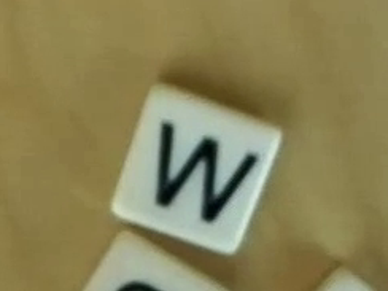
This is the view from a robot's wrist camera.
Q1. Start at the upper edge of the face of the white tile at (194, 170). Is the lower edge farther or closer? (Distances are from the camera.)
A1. farther

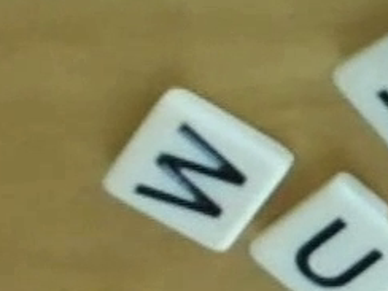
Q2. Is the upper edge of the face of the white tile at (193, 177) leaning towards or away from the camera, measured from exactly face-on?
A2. towards

